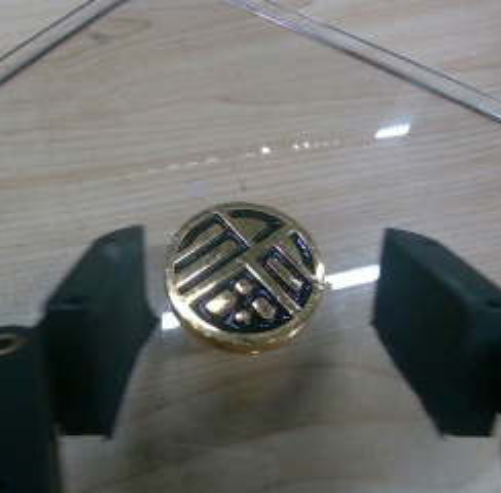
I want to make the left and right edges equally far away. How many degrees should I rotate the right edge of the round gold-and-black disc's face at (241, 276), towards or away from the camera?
turn it 3° towards the camera
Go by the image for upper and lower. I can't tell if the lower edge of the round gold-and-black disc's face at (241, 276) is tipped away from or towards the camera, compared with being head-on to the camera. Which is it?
towards
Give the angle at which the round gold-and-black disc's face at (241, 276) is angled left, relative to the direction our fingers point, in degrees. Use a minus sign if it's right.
-1
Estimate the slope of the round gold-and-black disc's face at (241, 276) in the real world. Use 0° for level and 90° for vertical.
2°
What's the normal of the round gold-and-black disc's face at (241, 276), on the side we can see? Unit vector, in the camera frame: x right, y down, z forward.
x=0.07, y=-0.47, z=-0.88
